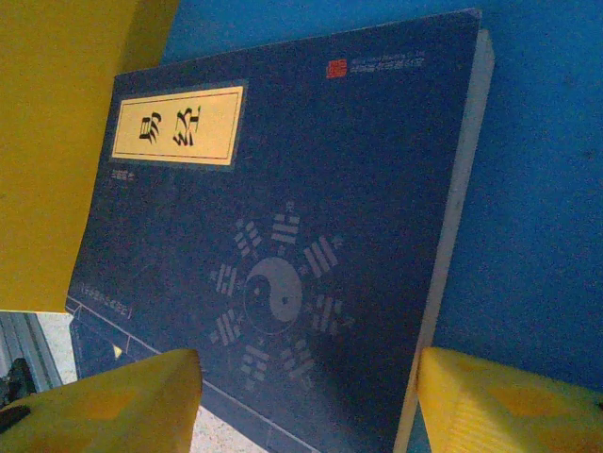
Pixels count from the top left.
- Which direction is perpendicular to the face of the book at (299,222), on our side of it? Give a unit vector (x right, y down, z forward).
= (-0.59, -0.13, -0.79)
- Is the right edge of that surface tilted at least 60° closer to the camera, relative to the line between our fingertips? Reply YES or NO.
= NO
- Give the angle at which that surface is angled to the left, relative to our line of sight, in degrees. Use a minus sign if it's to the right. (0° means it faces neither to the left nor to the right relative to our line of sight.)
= 37
